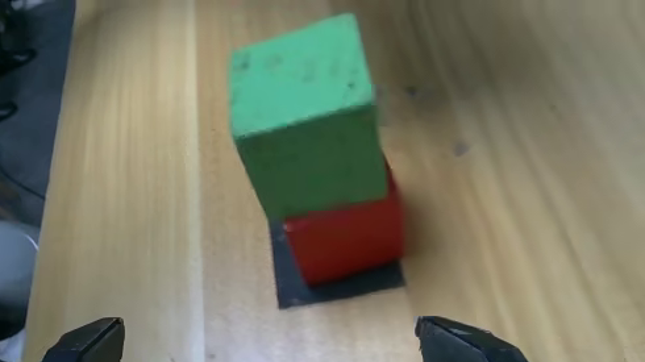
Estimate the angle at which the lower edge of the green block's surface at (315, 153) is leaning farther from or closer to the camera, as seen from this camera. Farther from the camera by 43°.
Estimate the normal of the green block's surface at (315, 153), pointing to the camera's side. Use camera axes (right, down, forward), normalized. x=0.14, y=0.71, z=-0.69
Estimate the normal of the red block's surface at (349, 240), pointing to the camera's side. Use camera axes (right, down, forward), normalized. x=0.22, y=0.67, z=-0.71
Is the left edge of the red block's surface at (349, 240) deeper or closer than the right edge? Closer.
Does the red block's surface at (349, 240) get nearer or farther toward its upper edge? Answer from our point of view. Nearer.
